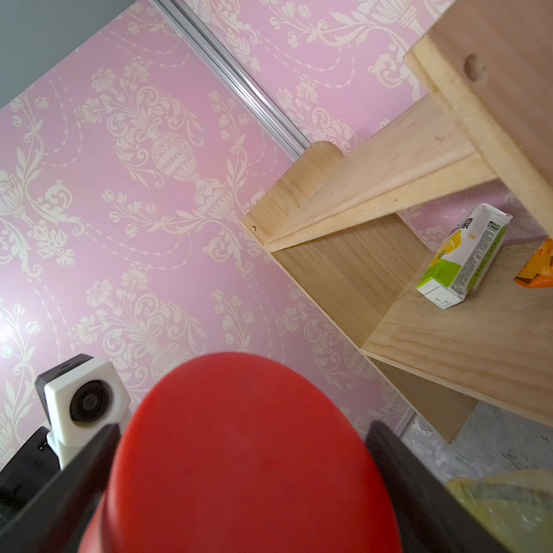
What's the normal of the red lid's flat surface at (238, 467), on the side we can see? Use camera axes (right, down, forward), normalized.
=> (0.24, -0.71, -0.66)
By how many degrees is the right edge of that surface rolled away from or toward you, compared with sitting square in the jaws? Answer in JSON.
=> {"direction": "away", "degrees": 9}
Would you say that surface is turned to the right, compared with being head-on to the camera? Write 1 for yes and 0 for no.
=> 1
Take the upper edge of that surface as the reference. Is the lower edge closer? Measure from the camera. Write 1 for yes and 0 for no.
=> 1
